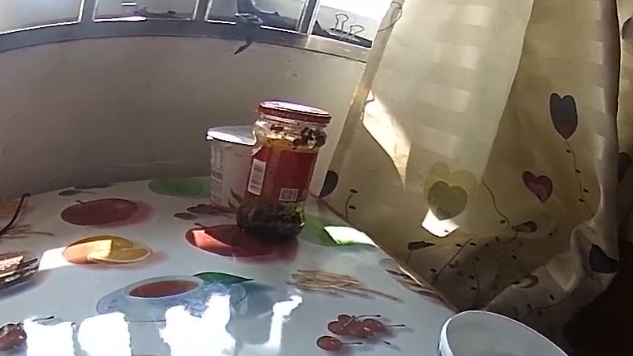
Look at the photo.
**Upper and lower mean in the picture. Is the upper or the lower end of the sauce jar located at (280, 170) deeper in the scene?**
Lower.

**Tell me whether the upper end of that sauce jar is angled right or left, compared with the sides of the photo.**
Right.

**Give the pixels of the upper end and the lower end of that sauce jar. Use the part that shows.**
(294, 103) and (267, 237)

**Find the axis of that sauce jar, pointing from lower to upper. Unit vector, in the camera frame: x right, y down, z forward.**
x=0.20, y=-0.95, z=-0.23

